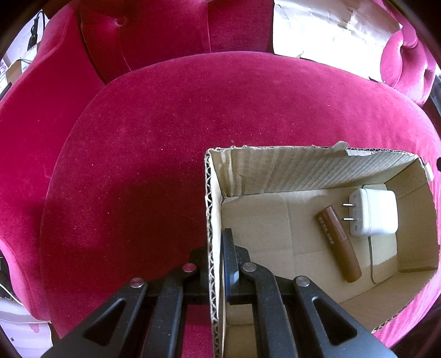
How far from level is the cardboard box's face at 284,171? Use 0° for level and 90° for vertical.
88°
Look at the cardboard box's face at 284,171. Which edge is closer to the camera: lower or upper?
The upper edge
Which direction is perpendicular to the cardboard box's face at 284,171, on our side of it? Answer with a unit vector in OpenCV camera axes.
(0.03, 0.89, -0.46)
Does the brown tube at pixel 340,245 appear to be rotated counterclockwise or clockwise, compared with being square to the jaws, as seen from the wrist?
Counterclockwise
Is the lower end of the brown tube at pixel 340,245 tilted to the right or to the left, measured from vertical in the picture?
To the right
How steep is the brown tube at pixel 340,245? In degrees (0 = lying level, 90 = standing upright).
2°
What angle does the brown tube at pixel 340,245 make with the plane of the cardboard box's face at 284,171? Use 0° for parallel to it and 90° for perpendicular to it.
69°
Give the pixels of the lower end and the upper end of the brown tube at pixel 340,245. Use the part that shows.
353,282 and 324,208
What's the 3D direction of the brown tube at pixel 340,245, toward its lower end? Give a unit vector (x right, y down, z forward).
(0.39, 0.84, -0.38)
